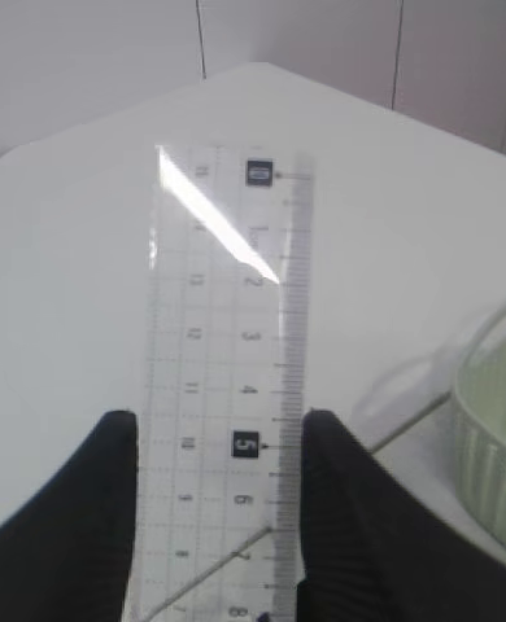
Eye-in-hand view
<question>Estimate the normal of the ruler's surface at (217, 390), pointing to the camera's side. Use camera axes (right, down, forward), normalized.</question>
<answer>[0.05, 0.10, -0.99]</answer>
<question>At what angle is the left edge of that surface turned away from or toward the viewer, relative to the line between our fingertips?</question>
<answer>away by 1 degree</answer>
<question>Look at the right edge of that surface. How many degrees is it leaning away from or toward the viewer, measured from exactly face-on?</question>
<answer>0 degrees</answer>
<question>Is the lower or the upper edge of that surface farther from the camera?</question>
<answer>lower</answer>
